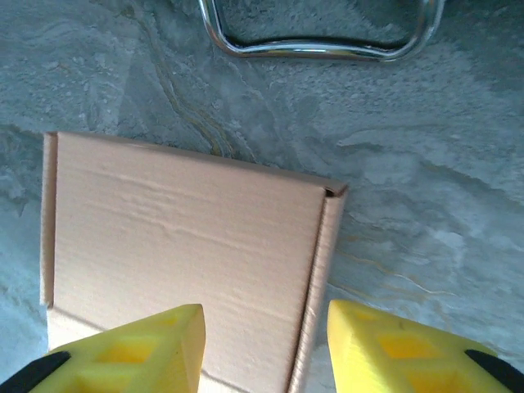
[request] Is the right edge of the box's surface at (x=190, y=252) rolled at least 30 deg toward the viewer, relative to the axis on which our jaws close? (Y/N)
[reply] N
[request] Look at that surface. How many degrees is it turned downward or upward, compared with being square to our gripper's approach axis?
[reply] Up by 18 deg
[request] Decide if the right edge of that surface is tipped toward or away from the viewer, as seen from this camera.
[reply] Toward
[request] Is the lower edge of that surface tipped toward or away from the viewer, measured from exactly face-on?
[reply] Away
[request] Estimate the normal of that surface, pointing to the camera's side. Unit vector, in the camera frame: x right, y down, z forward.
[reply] (-0.33, 0.13, -0.93)
